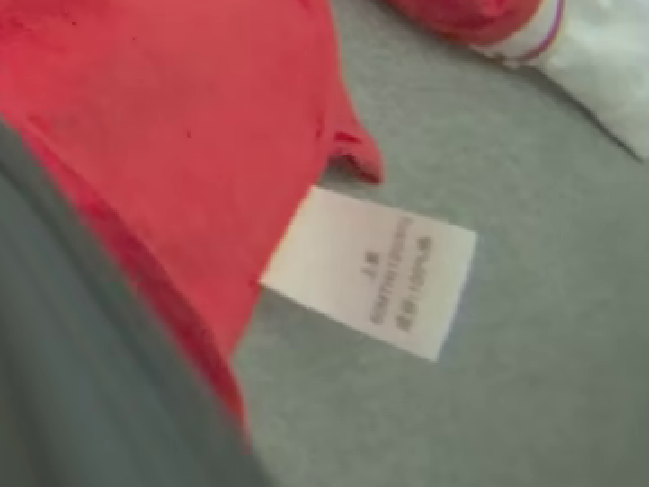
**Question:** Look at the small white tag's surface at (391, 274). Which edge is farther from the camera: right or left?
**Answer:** Left

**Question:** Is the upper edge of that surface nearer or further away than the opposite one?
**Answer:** Further away

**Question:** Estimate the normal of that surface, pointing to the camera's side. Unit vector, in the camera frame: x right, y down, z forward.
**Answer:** (-0.35, -0.28, -0.90)

